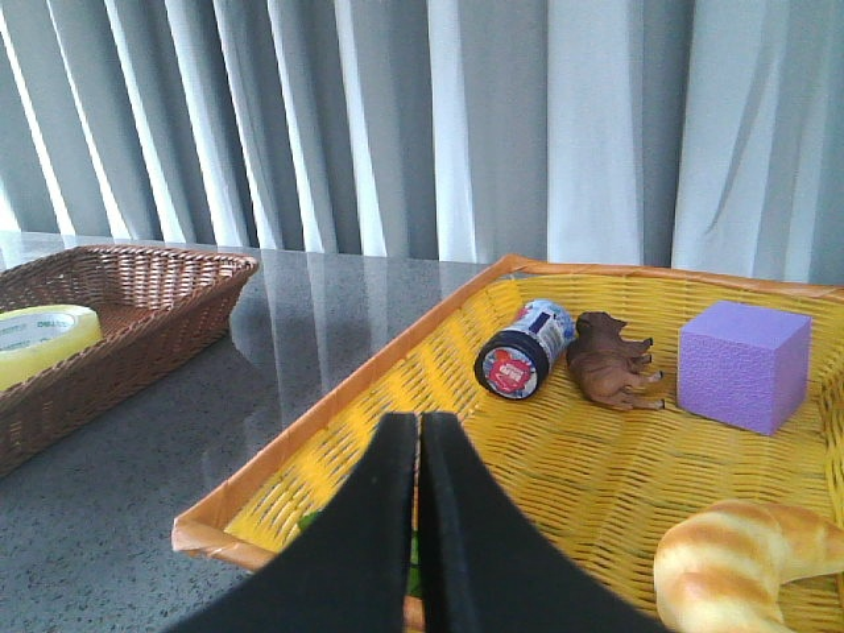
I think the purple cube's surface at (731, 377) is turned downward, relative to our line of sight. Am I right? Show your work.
Normal (right, down, forward): (-0.71, 0.34, -0.62)
Result: yes
